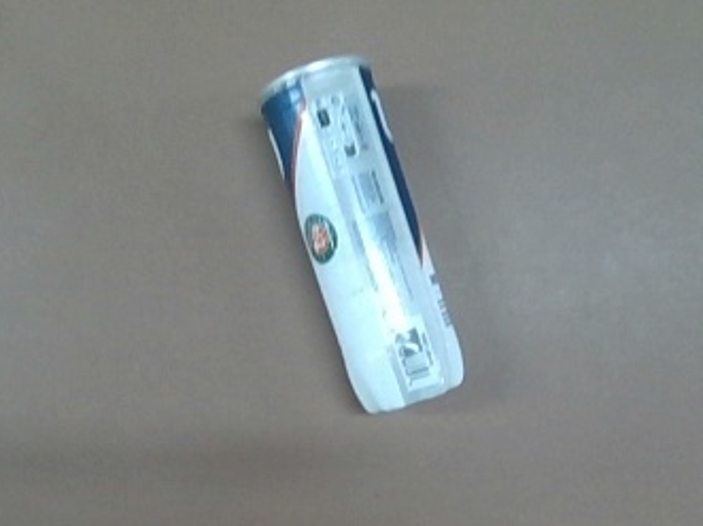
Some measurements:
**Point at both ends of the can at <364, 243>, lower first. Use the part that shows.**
<414, 403> and <309, 64>

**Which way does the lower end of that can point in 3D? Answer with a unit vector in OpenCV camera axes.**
[0.30, 0.95, -0.11]

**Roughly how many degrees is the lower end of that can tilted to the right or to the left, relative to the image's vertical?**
right by 17 degrees

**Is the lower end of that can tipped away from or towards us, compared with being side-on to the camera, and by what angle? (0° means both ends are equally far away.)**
towards by 8 degrees

